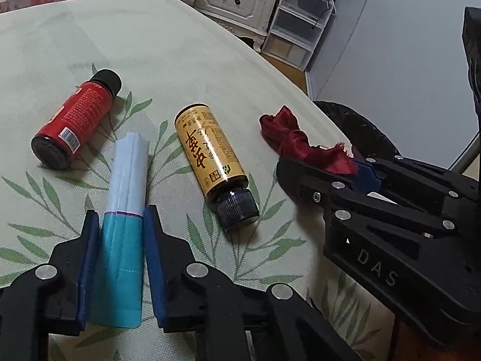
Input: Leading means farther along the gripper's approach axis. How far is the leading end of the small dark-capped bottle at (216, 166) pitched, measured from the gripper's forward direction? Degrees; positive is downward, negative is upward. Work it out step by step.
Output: Ends: upper (188, 106); lower (241, 226)
Axis, lower to upper (right, down, forward): (-0.40, -0.86, 0.32)
Fingers: (-0.40, -0.37, 0.84)
Result: -40
